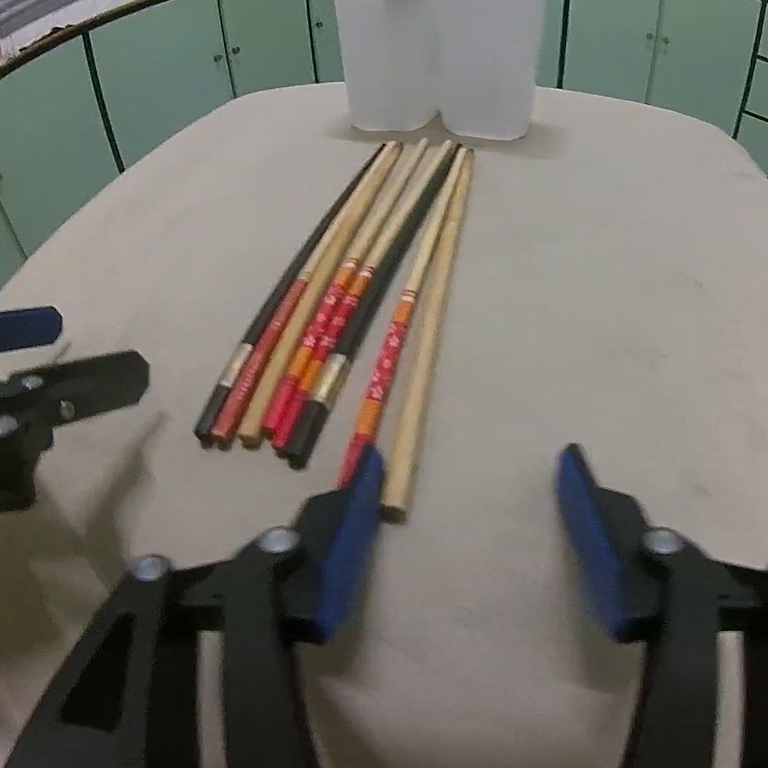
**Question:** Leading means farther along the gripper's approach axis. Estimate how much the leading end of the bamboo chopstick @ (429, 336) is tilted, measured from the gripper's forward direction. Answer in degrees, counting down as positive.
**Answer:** -32

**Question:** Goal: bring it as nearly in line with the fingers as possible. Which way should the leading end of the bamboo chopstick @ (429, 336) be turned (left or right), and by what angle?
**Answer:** Turn it 6 deg left.

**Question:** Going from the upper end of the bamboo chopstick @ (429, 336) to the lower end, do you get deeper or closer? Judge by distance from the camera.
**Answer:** Closer.

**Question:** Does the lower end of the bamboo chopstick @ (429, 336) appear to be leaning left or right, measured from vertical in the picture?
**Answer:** Left.

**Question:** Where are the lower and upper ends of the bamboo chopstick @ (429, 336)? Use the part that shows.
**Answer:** (393, 520) and (470, 153)

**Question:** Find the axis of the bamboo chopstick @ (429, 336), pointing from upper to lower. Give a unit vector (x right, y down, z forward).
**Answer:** x=-0.21, y=0.78, z=-0.59

